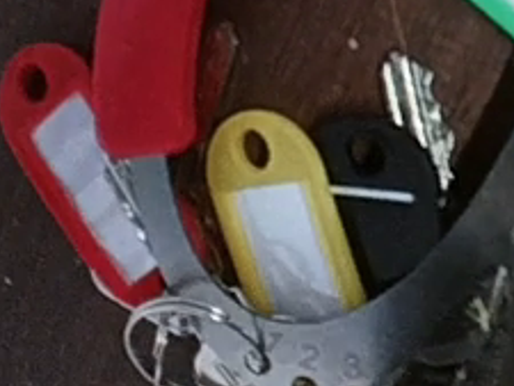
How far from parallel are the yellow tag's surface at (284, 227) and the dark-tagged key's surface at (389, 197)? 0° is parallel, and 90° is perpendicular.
5 degrees.
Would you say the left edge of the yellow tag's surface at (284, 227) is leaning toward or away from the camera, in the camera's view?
Away.
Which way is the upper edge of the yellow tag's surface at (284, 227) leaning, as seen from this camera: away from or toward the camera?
Toward.
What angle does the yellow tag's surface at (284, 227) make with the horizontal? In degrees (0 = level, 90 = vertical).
1 degree.
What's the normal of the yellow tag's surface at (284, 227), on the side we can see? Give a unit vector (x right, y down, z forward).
(-0.34, 0.25, -0.91)
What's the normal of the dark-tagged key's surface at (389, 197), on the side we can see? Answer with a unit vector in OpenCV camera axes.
(-0.42, 0.20, -0.89)
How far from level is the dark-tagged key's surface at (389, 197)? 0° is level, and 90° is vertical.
5 degrees.
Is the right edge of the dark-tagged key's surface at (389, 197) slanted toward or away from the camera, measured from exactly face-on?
Toward.
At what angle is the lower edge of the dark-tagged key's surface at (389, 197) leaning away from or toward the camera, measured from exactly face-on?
Away by 13 degrees.
